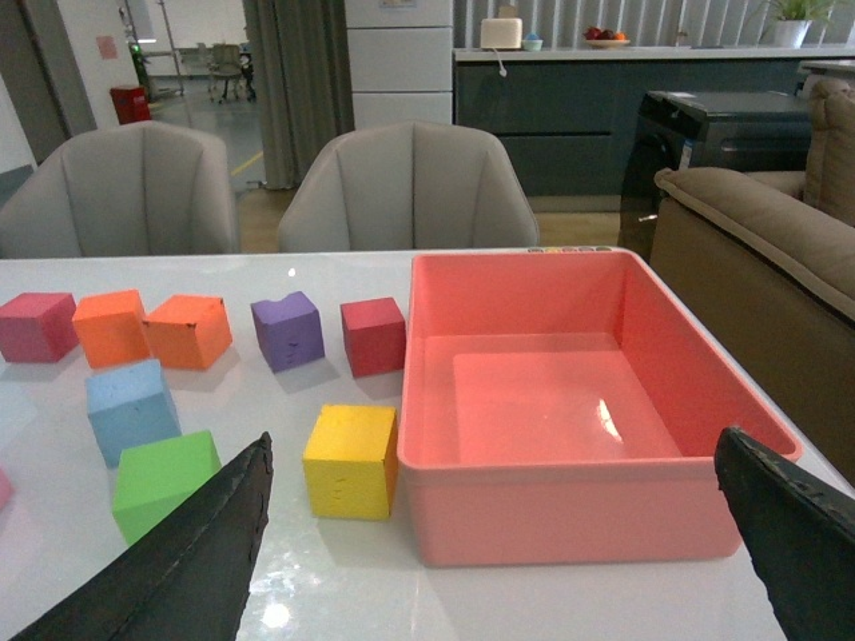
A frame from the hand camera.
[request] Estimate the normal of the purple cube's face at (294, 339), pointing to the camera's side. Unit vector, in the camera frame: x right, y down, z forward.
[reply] [0.48, 0.44, -0.76]
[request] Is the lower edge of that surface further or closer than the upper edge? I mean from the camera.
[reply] further
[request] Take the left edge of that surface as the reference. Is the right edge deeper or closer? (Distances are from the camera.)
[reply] deeper
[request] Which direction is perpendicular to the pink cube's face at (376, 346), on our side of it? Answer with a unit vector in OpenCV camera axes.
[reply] [0.25, 0.49, -0.83]
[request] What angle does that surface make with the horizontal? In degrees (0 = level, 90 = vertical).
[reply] 89°
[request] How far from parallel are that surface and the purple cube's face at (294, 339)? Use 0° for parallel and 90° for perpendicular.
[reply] 14°
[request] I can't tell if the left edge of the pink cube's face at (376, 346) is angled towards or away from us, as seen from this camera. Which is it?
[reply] towards
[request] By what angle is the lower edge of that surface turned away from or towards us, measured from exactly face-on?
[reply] away by 33°
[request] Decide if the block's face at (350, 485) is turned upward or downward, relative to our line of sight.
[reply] down
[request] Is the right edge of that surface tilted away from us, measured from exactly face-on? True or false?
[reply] false
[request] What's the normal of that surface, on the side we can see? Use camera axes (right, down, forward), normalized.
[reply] [-0.10, 0.50, -0.86]
